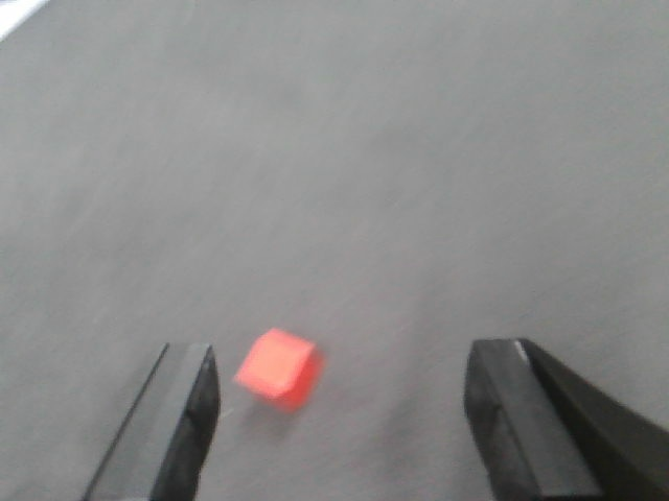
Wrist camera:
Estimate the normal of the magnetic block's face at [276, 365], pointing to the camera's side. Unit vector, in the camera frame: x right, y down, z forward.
[-0.19, -0.60, -0.78]
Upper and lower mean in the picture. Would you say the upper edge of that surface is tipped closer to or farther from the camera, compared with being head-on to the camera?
Farther
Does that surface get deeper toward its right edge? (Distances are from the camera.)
No
